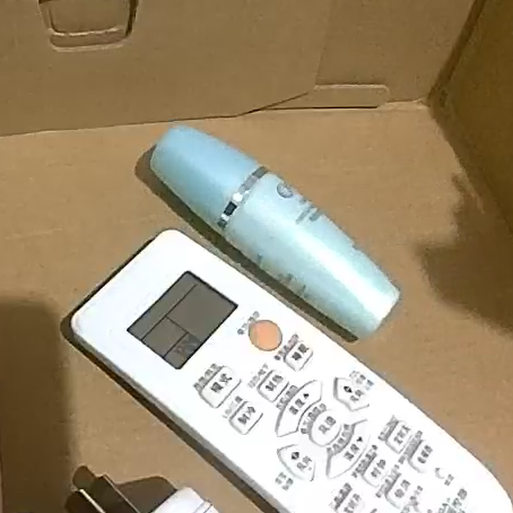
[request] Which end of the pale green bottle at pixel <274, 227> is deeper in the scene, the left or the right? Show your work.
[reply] Ends: right <381, 324>; left <160, 136>
Axis, left to right (right, down, forward): (0.75, 0.63, -0.18)
Result: The left end.
